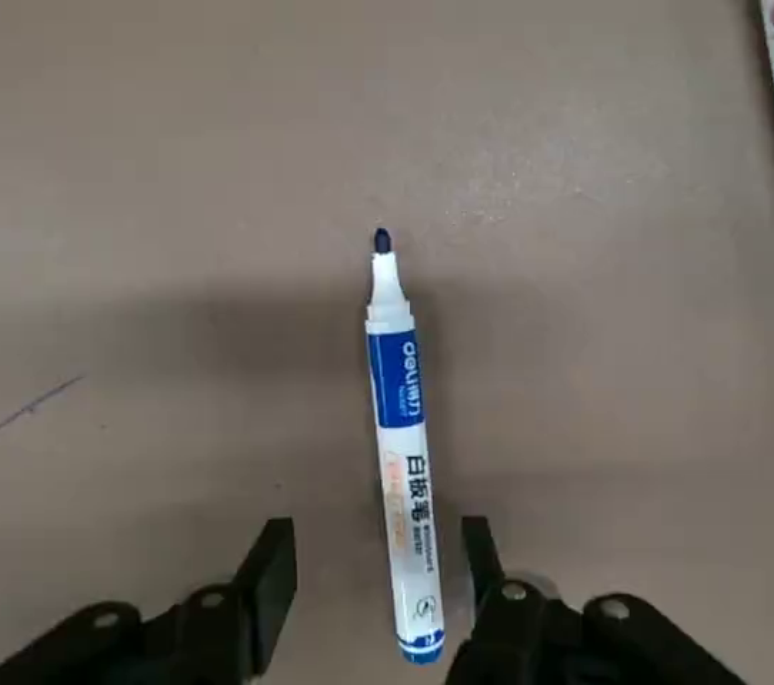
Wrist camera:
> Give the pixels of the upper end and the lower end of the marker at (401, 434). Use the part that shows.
(381, 228) and (423, 664)
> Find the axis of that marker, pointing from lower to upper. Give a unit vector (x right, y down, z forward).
x=-0.10, y=-0.99, z=-0.13
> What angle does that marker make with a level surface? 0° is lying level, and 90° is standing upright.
0°
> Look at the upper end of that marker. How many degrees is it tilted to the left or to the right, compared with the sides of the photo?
to the left by 6°
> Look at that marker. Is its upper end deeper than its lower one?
no
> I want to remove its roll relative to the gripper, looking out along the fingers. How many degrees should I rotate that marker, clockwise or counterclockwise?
turn it clockwise by 5°
